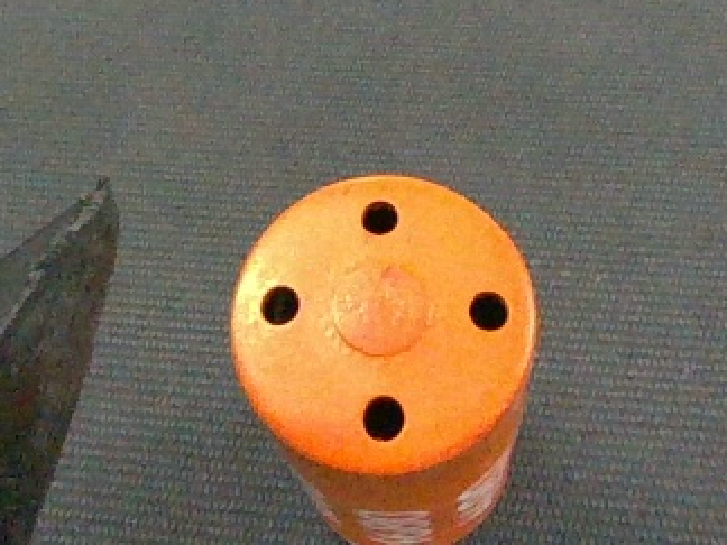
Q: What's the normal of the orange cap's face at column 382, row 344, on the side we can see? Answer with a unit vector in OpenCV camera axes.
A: (-0.05, -0.44, -0.89)
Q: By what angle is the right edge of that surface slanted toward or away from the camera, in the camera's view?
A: Toward by 2 deg
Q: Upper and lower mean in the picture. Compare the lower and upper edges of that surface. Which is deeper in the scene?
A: Upper
